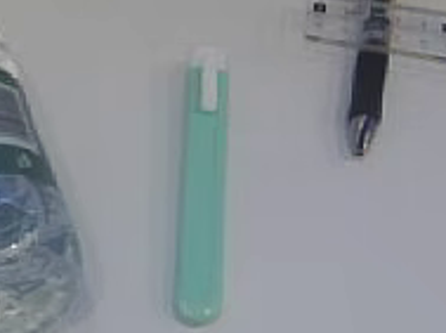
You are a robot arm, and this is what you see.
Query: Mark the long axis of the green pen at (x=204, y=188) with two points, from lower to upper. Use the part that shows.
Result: (x=200, y=325) and (x=208, y=48)
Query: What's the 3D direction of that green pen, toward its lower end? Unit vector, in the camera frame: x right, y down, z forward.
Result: x=0.00, y=0.74, z=-0.68
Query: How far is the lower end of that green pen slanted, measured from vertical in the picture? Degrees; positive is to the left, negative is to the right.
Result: 2
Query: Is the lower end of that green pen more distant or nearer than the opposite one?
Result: Nearer
